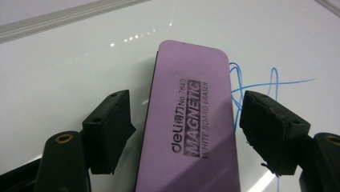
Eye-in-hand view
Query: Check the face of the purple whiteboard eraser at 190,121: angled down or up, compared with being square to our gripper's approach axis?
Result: up
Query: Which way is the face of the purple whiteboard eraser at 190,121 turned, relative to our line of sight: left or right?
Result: right
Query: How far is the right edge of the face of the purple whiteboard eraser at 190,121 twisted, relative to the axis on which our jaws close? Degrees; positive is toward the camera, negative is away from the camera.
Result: -8
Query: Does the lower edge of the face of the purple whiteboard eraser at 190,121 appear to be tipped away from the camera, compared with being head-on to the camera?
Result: no
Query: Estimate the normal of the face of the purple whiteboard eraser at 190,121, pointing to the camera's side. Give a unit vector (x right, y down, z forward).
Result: [0.13, -0.43, -0.89]
